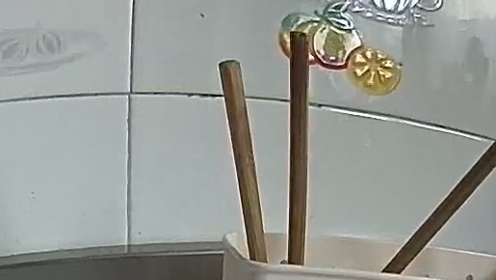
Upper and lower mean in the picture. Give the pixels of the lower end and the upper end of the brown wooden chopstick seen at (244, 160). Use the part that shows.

(258, 262) and (228, 60)

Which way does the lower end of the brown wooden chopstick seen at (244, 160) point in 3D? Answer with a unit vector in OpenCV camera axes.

(0.12, 0.91, 0.39)

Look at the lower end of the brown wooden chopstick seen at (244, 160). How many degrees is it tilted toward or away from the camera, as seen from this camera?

26 degrees away

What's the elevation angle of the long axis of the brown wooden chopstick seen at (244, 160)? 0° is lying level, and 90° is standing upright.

68 degrees

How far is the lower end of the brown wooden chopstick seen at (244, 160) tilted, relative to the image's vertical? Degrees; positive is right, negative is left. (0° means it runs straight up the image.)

9

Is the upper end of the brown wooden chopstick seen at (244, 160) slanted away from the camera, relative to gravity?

no

